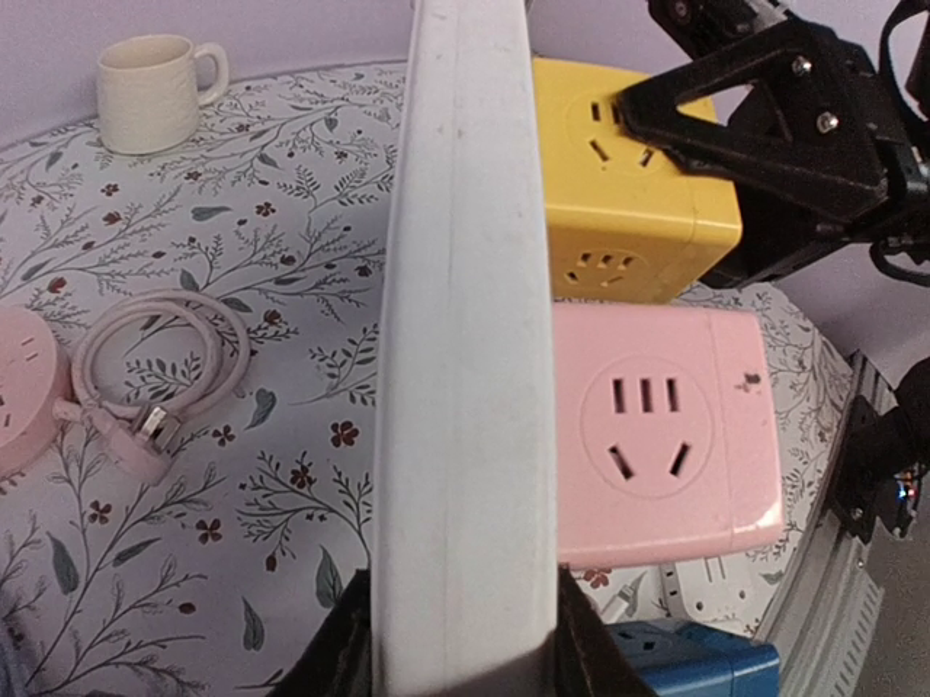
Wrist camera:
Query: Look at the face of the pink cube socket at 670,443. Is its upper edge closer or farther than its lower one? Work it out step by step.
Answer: Normal (right, down, forward): [0.03, -0.32, -0.95]
Result: Farther
